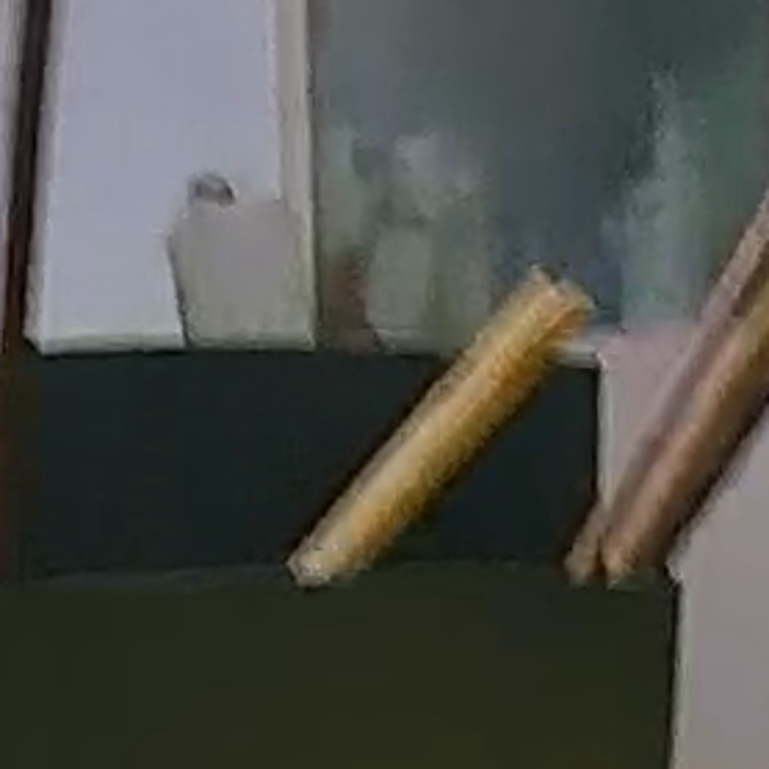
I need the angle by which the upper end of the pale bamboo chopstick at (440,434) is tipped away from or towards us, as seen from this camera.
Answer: away from us by 4°
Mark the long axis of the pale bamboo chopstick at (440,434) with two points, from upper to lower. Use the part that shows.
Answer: (573,285) and (311,588)
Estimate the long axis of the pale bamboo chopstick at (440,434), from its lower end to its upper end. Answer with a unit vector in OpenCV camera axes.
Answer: (0.61, -0.79, 0.07)
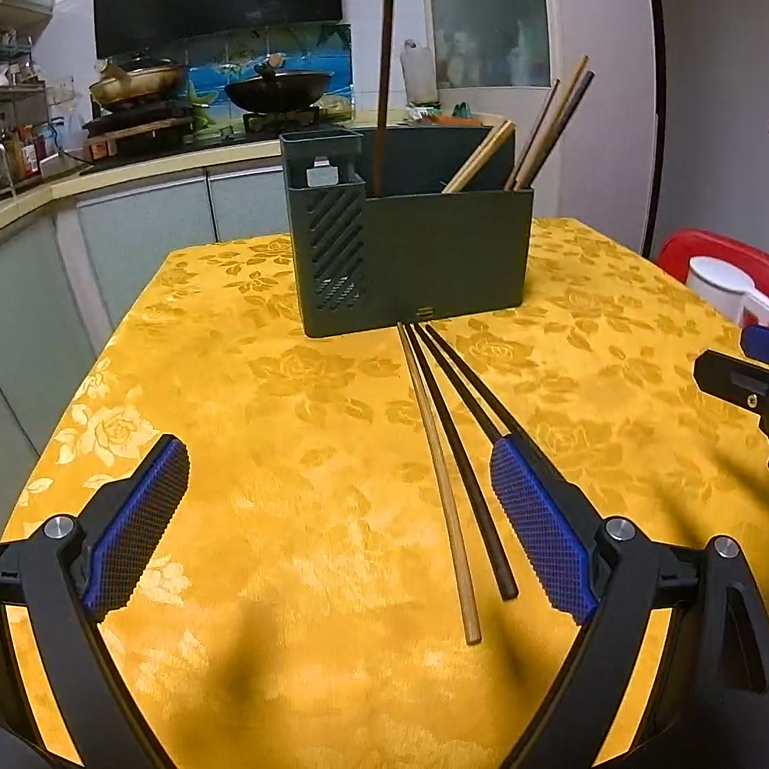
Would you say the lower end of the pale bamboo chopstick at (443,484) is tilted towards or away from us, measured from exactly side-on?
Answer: towards us
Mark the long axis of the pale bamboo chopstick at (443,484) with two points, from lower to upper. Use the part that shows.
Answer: (476,644) and (402,323)
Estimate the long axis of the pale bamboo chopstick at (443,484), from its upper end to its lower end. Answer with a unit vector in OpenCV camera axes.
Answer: (0.10, 0.62, -0.78)
